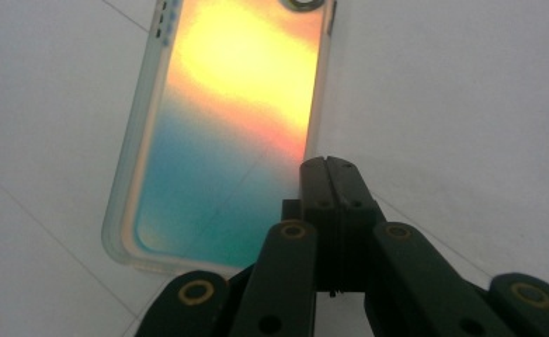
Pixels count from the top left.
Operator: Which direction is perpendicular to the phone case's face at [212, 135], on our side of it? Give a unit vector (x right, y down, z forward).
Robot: (-0.18, -0.14, -0.97)
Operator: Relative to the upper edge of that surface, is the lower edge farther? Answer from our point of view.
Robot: no
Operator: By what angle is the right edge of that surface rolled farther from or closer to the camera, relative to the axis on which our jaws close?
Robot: closer by 7°
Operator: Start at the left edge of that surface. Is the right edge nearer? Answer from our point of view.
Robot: yes
